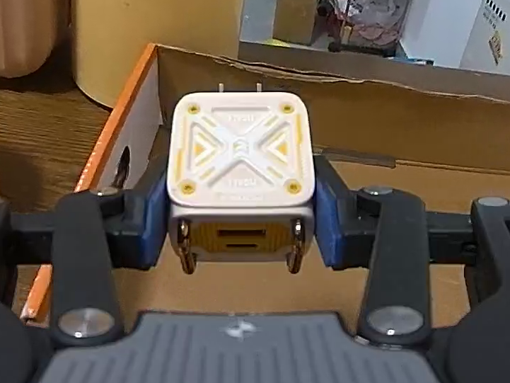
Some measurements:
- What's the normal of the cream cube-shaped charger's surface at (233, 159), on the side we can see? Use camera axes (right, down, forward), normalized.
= x=0.02, y=-0.52, z=-0.85
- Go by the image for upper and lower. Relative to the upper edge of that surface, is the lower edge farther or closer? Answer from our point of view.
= Closer
